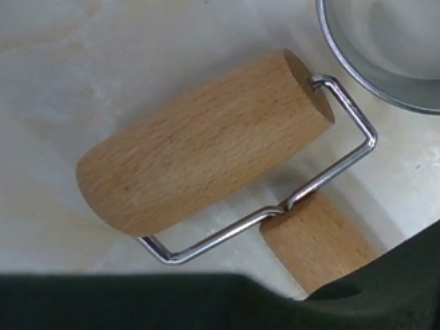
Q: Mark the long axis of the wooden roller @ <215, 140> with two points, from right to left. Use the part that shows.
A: <314, 77> and <98, 215>
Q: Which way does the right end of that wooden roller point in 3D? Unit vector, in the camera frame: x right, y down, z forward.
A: (0.76, -0.56, -0.33)
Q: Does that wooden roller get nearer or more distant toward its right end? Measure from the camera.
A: nearer
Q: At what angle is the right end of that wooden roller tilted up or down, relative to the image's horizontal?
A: 33 degrees up
